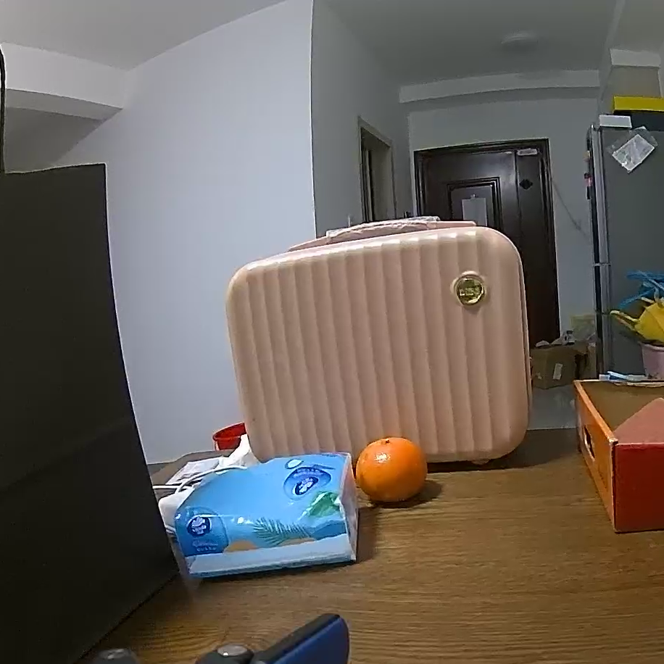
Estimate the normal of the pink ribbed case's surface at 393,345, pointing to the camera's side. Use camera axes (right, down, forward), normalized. [-0.33, 0.11, -0.94]
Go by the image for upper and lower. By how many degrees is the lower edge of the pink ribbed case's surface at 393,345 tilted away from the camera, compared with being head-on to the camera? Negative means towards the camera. 8
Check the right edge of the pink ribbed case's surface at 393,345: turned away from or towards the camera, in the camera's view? towards
